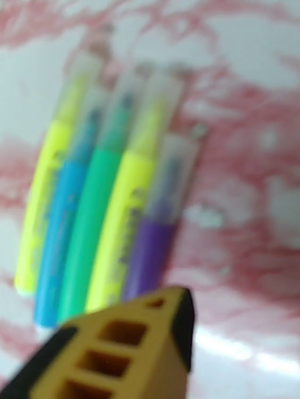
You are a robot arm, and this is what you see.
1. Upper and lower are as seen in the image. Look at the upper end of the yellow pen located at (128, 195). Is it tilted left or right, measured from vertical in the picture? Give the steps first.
Ends: upper (168, 72); lower (100, 316)
Result: right
